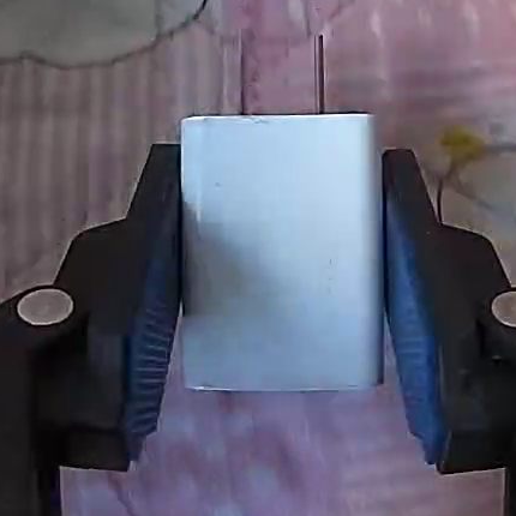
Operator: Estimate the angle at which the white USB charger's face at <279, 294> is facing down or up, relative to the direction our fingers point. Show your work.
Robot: Normal (right, down, forward): (-0.09, 0.25, -0.96)
Fingers: (0.02, -0.60, 0.80)
Result: 23 degrees up
